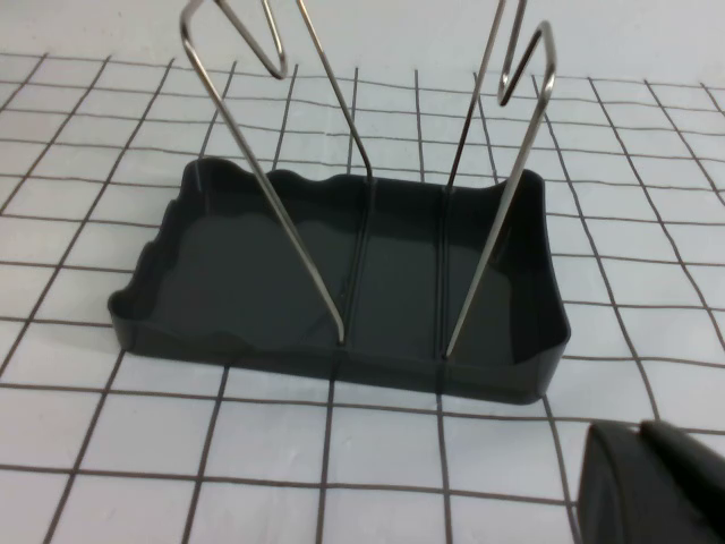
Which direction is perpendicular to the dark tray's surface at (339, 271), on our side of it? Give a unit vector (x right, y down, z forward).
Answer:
[0.07, -0.74, -0.67]
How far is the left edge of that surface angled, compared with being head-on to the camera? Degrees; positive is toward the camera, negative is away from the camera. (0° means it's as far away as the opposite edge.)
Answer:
4
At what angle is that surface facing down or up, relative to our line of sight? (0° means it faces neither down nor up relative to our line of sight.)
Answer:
up by 48 degrees
